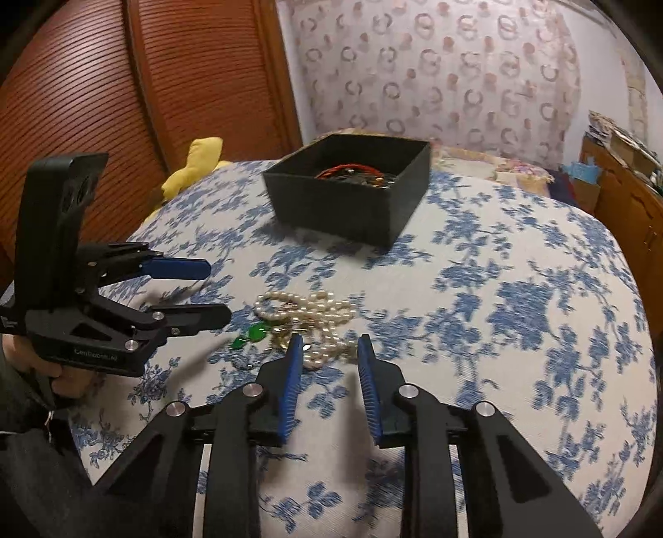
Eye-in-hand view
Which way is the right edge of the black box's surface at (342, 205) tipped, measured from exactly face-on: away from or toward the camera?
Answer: toward
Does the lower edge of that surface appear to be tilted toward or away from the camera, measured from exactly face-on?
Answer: away
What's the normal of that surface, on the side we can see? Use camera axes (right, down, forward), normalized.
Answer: (-0.53, 0.67, -0.52)
